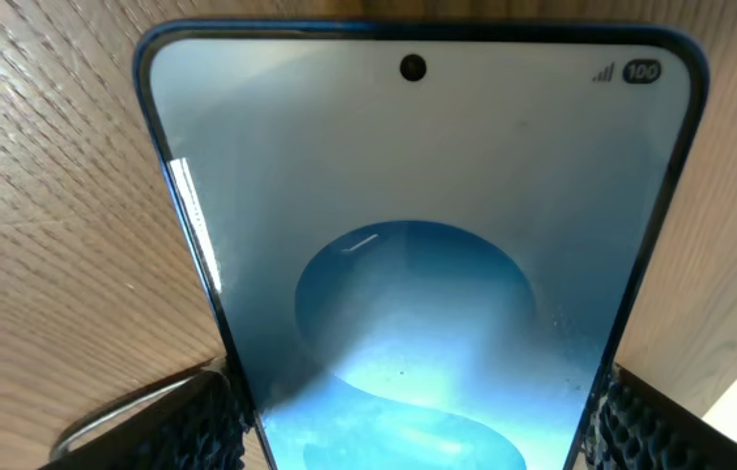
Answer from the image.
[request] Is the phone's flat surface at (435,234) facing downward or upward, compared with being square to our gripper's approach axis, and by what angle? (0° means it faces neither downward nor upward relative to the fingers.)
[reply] down by 3°
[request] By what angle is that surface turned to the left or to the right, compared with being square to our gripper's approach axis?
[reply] left by 2°
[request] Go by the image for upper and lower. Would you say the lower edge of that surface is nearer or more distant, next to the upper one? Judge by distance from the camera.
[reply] more distant
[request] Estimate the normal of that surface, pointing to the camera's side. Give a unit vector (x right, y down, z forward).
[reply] [-0.15, 0.49, -0.86]
